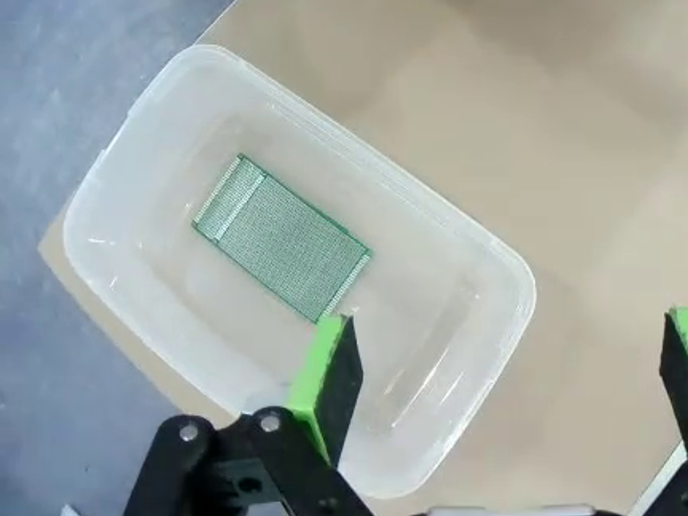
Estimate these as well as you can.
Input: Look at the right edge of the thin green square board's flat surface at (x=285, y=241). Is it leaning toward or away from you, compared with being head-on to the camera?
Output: Toward me.
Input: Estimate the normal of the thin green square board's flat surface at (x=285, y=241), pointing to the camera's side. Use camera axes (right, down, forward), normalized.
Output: x=-0.09, y=-0.03, z=-1.00
